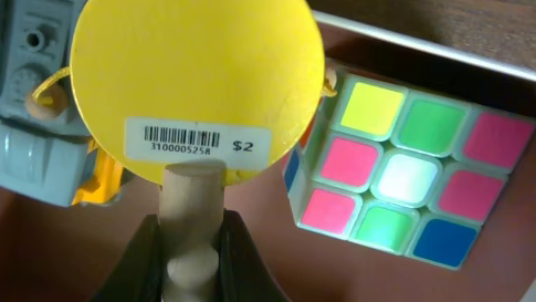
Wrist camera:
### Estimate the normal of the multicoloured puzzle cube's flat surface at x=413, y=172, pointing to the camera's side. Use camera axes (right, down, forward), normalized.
x=0.03, y=0.34, z=-0.94

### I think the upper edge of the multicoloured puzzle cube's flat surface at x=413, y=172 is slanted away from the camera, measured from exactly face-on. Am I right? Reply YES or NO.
NO

